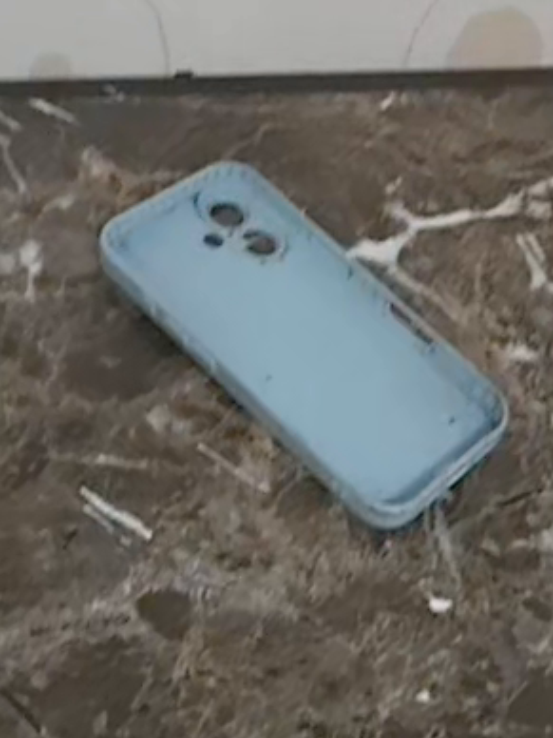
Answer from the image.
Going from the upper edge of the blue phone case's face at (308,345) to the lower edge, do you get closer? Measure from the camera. Yes.
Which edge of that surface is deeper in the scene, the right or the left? Right.
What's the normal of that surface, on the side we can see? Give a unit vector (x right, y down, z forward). [0.20, -0.65, -0.73]
